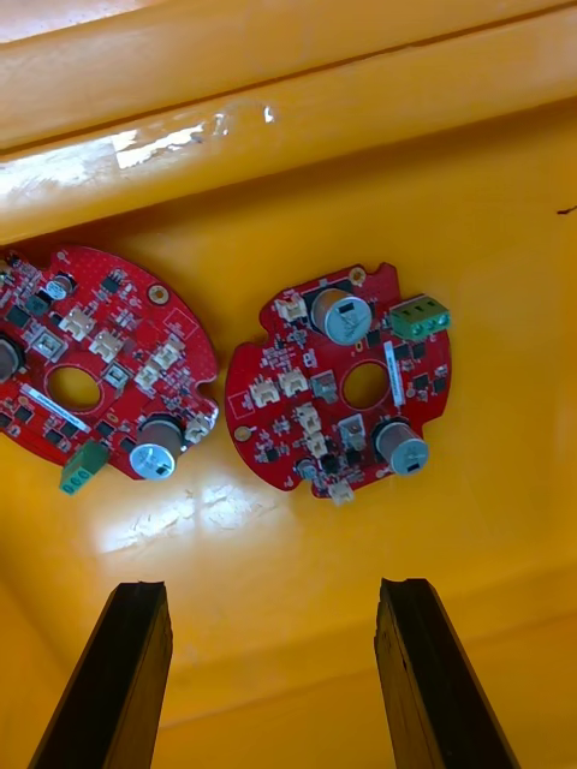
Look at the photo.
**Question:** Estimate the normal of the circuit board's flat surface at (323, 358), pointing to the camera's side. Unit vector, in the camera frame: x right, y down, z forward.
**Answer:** x=0.29, y=0.37, z=-0.88

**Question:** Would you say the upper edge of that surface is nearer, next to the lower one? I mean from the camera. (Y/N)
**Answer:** Y

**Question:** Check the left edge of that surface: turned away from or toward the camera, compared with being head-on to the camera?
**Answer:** toward

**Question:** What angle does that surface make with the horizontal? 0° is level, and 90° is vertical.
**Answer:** 9 degrees

